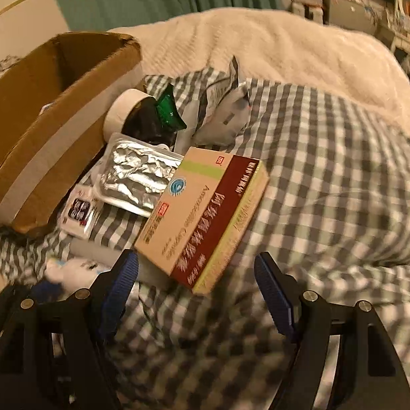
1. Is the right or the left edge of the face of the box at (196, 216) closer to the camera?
Right.
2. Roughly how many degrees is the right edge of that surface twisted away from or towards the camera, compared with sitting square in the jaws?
Towards by 30 deg.
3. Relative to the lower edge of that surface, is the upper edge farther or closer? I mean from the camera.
Farther.
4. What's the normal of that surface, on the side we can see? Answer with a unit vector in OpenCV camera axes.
[-0.46, -0.38, -0.80]
